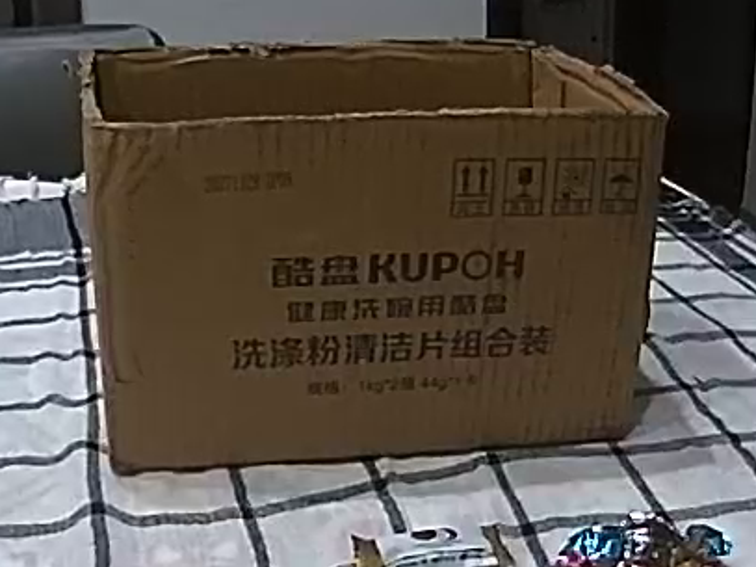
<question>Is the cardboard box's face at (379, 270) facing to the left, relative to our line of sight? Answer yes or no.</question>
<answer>no</answer>
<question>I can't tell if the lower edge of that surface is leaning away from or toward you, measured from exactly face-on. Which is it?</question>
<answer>away from me</answer>
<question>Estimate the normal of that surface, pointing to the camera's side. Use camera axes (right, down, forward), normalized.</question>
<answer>(0.22, 0.40, -0.89)</answer>
